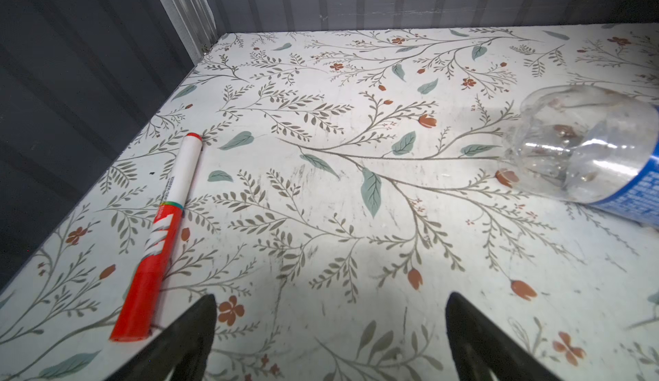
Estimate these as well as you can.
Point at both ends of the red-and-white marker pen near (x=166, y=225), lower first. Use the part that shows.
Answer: (x=129, y=341) and (x=194, y=133)
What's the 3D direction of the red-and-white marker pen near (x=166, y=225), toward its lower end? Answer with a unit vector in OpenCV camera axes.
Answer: x=0.12, y=0.82, z=-0.55
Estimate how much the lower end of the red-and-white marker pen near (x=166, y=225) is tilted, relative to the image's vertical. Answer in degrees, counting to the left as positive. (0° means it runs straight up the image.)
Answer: 17
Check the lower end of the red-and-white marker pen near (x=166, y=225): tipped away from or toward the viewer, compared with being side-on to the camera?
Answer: Toward.
